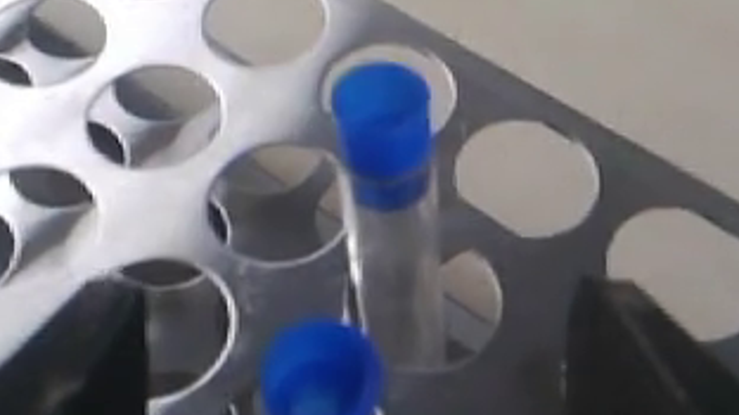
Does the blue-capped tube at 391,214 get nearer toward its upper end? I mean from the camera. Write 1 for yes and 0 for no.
1
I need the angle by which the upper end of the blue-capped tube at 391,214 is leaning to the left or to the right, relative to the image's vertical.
Left by 5°.
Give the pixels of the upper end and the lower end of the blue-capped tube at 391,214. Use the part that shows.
379,63 and 404,371
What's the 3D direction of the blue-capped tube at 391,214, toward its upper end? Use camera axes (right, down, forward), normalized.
x=-0.07, y=-0.69, z=-0.72
